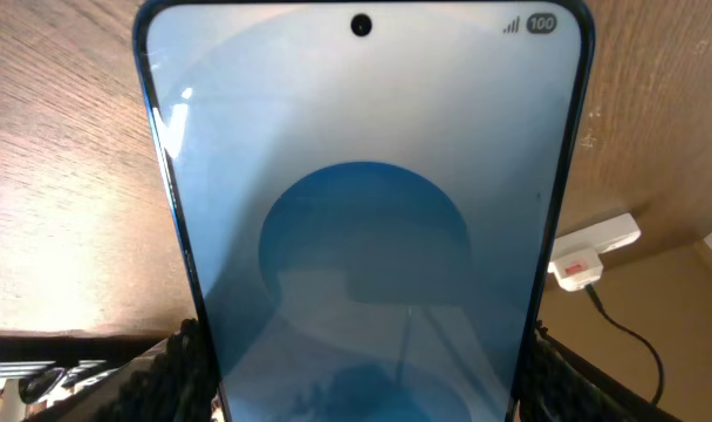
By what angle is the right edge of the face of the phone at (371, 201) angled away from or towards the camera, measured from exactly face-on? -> Towards the camera by 1 degree.
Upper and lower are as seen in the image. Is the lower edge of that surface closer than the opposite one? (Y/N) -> N
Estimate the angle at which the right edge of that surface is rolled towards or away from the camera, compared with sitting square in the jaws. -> 0 degrees.
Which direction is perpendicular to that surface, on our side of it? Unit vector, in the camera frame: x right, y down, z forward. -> [-0.05, 0.38, -0.92]
